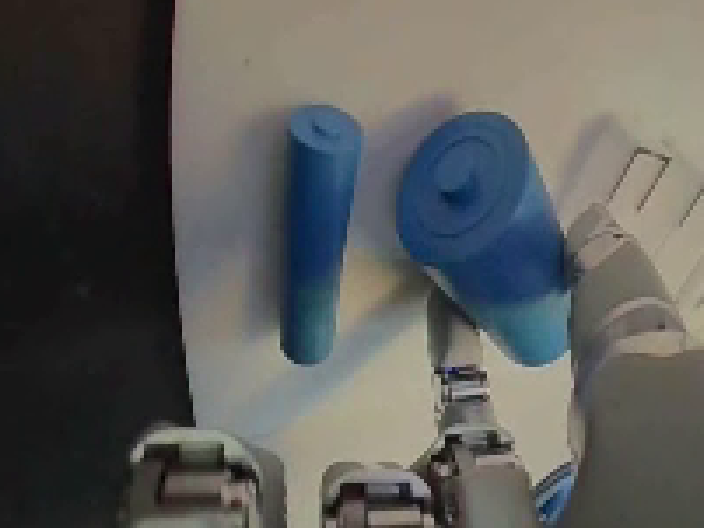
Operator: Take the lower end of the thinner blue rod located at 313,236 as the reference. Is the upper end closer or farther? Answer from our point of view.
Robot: Closer.
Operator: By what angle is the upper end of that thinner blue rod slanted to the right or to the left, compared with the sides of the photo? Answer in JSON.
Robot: {"direction": "right", "degrees": 5}
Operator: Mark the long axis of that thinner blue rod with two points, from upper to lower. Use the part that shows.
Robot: 328,106 and 306,365
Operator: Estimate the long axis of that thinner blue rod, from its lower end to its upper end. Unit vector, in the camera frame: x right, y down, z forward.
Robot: x=0.12, y=-0.77, z=-0.63
